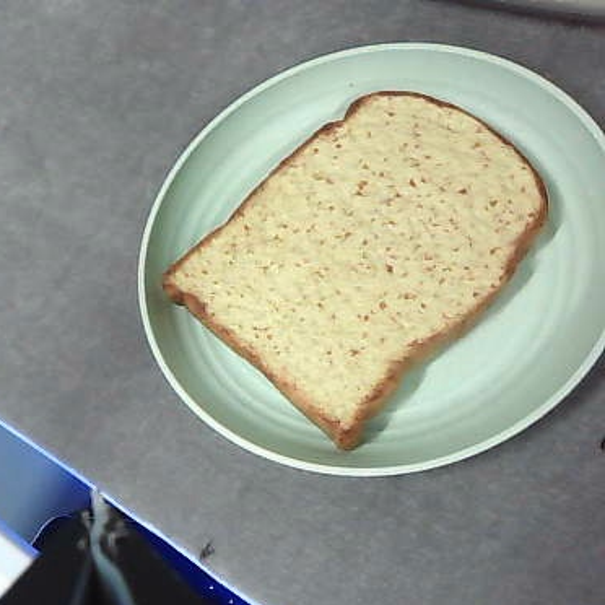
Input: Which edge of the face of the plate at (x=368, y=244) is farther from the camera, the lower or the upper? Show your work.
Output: Normal (right, down, forward): [-0.08, -0.36, -0.93]
Result: upper
